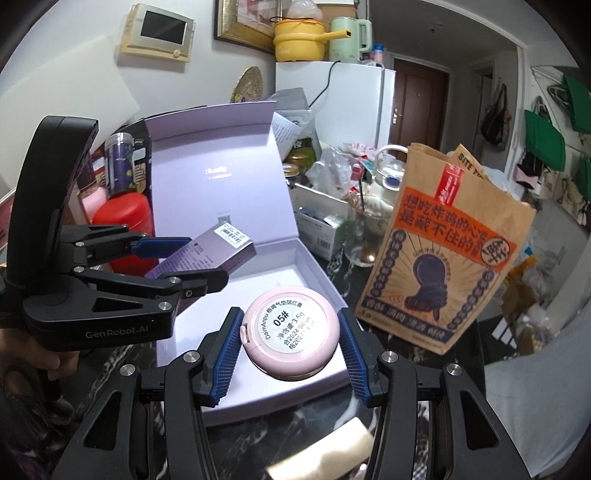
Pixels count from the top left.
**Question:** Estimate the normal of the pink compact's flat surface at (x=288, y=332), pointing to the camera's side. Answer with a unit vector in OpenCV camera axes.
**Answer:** x=-0.04, y=-0.67, z=-0.74

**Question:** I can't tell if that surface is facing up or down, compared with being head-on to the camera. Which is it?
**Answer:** up

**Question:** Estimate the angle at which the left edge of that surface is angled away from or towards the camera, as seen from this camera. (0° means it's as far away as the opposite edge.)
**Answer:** away by 4 degrees

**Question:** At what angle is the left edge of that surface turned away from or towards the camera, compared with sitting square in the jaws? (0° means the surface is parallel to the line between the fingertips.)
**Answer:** away by 3 degrees

